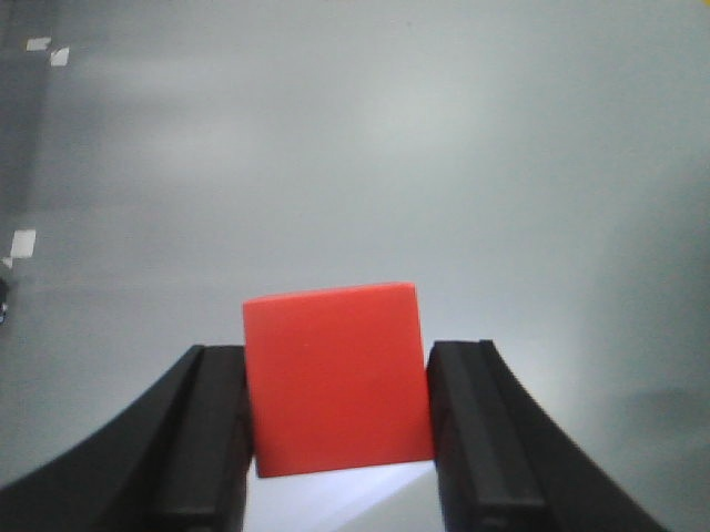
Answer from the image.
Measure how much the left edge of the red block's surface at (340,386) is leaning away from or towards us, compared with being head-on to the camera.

3° towards

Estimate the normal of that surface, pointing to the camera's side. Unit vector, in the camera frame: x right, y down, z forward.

(0.08, 0.01, -1.00)

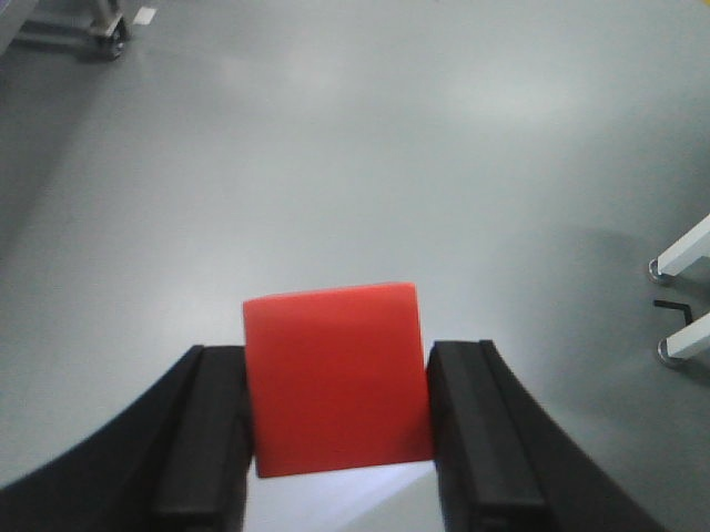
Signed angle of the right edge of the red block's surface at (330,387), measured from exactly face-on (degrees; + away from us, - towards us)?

3

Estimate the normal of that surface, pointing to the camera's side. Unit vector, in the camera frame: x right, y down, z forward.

(0.10, -0.20, -0.98)

